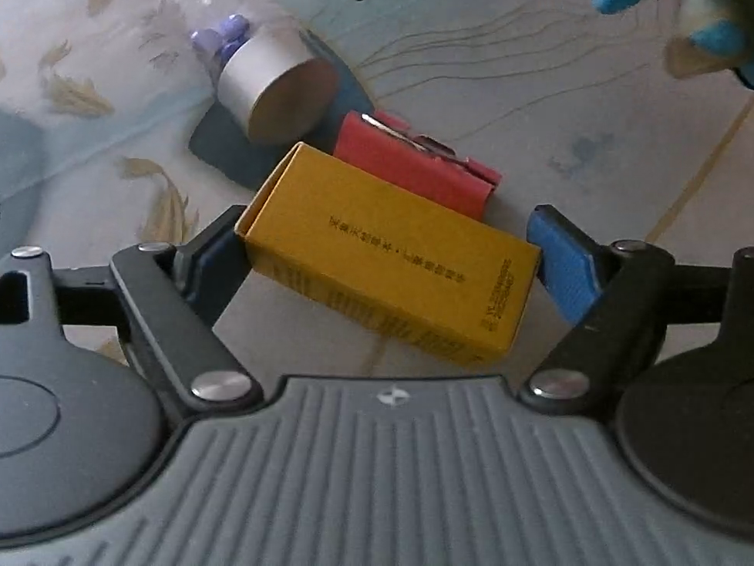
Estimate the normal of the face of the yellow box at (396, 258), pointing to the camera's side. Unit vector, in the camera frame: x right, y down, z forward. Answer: x=0.14, y=-0.33, z=-0.93
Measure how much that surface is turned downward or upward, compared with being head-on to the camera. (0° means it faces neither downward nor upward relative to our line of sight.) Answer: up by 22 degrees
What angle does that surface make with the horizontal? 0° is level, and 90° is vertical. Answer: 5 degrees
